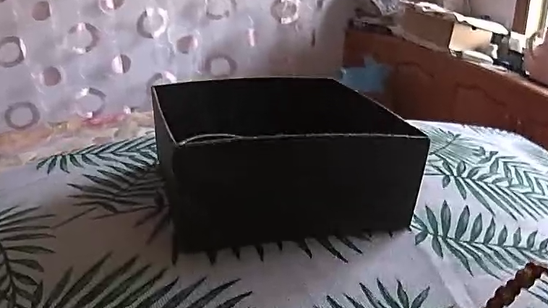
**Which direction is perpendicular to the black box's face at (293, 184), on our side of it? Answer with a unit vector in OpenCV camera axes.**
[0.29, 0.38, -0.88]

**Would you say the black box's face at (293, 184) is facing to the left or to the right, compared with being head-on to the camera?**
right

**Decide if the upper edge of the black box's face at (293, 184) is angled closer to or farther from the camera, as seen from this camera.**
closer

